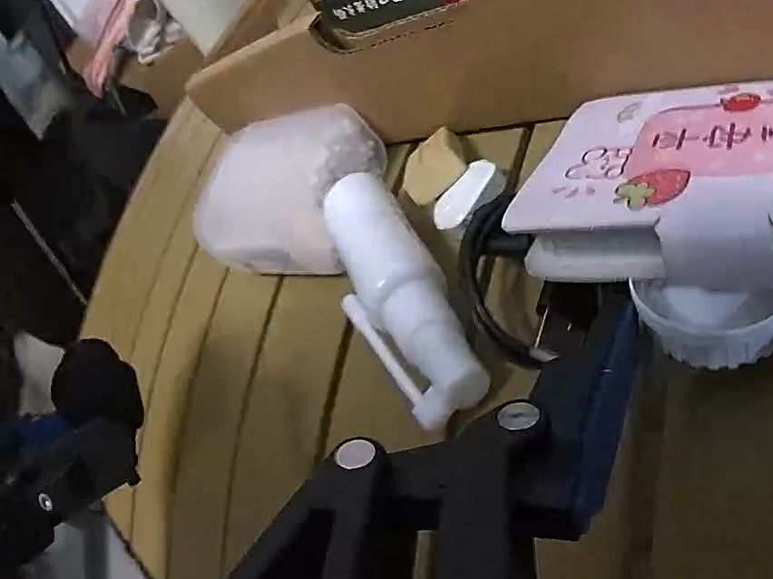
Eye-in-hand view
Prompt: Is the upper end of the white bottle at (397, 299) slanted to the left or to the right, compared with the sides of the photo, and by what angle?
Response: Left by 26 deg

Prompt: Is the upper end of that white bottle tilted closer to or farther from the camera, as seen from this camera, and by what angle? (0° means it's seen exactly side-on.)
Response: Farther by 37 deg

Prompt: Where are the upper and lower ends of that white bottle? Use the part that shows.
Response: (345, 176) and (462, 416)

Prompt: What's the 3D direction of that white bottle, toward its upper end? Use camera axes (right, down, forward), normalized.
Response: [-0.34, -0.73, 0.60]

